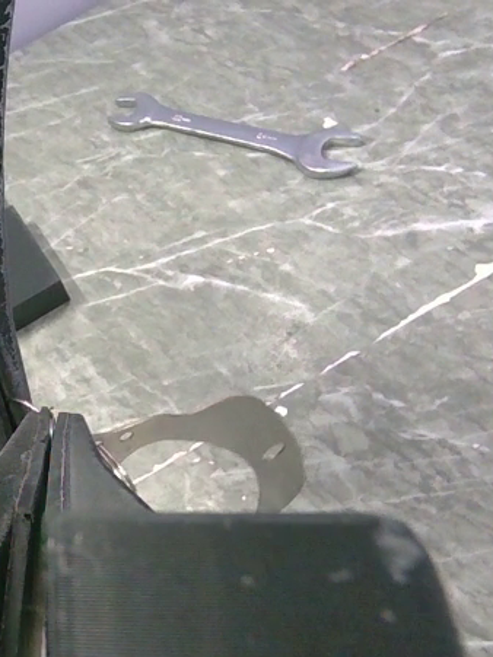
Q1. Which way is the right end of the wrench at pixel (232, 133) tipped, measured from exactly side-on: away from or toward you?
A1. toward

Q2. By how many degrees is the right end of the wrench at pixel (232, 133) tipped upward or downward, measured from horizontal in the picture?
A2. down by 13 degrees

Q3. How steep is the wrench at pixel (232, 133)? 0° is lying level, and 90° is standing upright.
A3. 1 degree

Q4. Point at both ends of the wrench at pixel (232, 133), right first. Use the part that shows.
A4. (359, 163) and (111, 105)

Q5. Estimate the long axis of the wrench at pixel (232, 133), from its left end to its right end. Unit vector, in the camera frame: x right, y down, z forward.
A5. (0.87, 0.37, -0.32)

